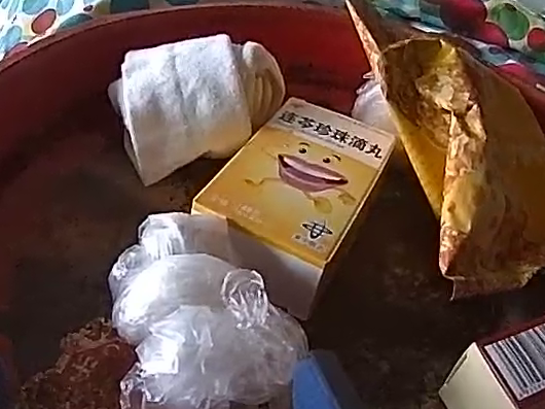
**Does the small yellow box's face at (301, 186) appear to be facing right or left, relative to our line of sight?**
Right

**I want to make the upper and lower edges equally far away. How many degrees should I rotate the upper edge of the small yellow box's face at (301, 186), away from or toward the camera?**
Turn it toward the camera by 50 degrees

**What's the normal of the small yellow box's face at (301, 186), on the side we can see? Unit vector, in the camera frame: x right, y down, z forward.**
(0.16, -0.74, -0.66)

